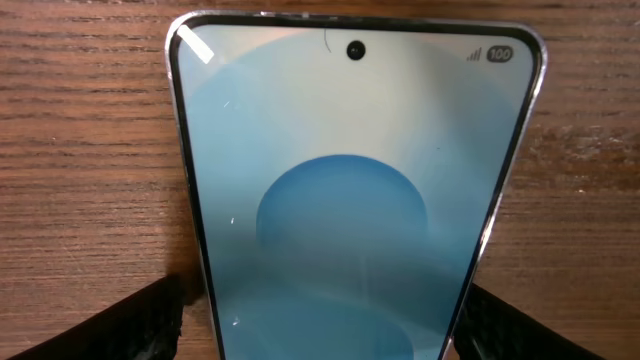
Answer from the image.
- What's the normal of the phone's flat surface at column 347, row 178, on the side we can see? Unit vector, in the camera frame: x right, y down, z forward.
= x=0.03, y=0.41, z=-0.91
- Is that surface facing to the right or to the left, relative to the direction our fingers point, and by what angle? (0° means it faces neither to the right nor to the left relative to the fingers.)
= 2° right
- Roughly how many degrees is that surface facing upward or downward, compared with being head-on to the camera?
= 24° down
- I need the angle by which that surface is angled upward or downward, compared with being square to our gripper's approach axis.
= 2° up
